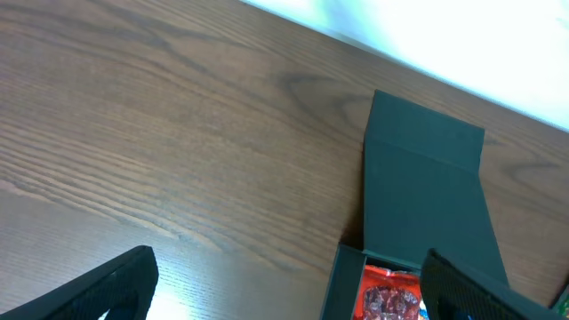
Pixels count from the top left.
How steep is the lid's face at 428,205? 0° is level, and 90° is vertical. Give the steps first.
Normal (right, down, forward): [0.27, -0.55, -0.79]
Up: [0.17, -0.15, -0.98]
Result: 26 degrees
